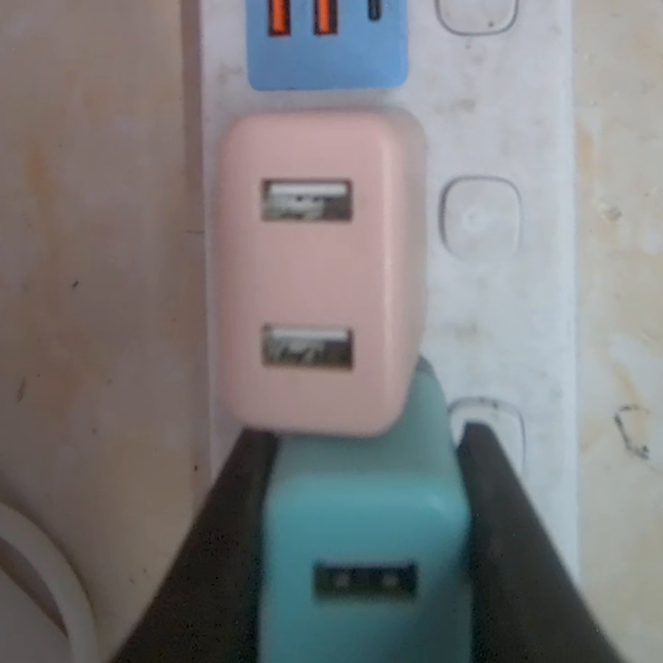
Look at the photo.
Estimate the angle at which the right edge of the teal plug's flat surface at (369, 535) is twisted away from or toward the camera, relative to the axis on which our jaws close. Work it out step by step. Normal (right, down, forward): (-0.06, 0.36, -0.93)
Line between the fingertips: (1.00, 0.00, -0.04)
Result: 1° toward the camera
